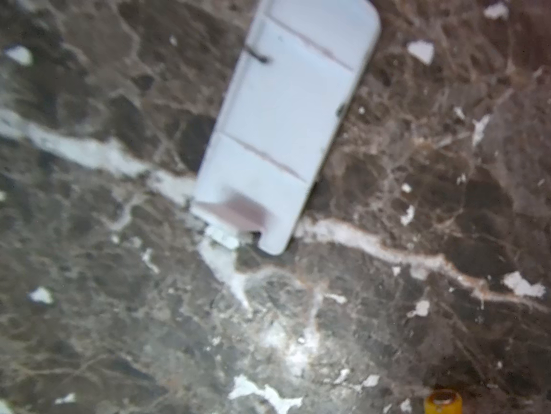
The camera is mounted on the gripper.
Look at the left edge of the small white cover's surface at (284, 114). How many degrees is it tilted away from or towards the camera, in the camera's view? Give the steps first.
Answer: Normal (right, down, forward): x=-0.44, y=-0.10, z=-0.89
Result: Away by 25 degrees.
